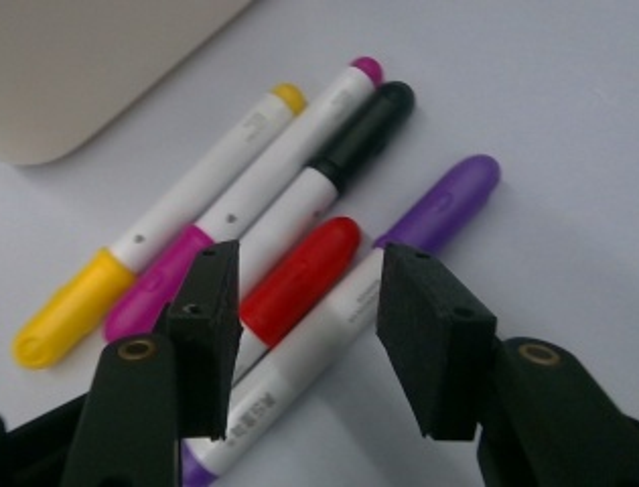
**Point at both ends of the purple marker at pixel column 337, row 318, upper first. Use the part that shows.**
column 488, row 156 and column 182, row 480

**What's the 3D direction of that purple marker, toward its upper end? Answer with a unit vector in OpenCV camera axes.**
[0.68, -0.70, 0.21]

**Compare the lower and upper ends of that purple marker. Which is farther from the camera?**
Upper

